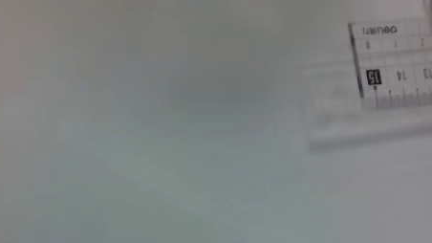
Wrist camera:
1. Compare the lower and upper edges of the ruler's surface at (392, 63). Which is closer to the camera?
Lower
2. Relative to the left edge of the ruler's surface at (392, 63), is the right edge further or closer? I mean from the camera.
Further
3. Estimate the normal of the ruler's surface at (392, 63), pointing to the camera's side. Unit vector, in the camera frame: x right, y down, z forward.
x=0.29, y=-0.30, z=-0.91
